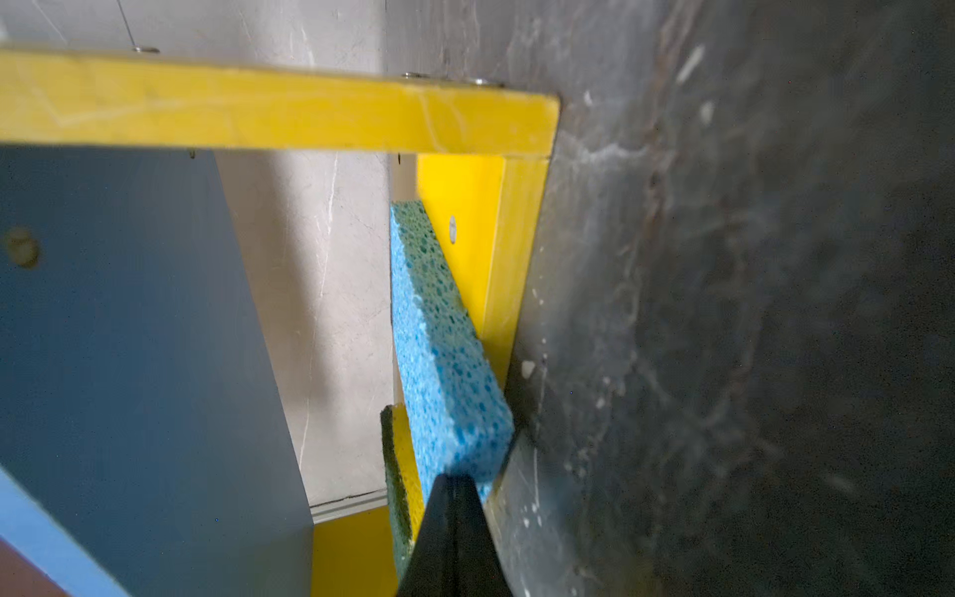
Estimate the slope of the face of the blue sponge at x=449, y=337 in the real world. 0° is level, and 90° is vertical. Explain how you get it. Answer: Normal (right, down, forward): x=0.09, y=-0.74, z=-0.66
Up: x=-0.93, y=0.09, z=-0.35
Result: 86 degrees
